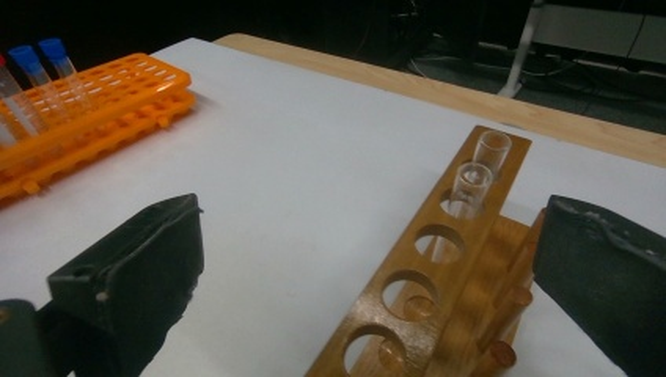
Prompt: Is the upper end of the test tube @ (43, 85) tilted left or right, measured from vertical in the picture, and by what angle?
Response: 32 deg left.

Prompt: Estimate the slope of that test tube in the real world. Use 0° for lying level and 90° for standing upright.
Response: 79 deg.

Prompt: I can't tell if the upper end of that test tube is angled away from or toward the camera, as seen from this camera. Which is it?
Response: Toward.

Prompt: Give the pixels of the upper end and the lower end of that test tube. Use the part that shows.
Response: (18, 46) and (65, 120)

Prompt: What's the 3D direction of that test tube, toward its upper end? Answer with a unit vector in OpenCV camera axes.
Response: [0.11, -0.64, -0.76]

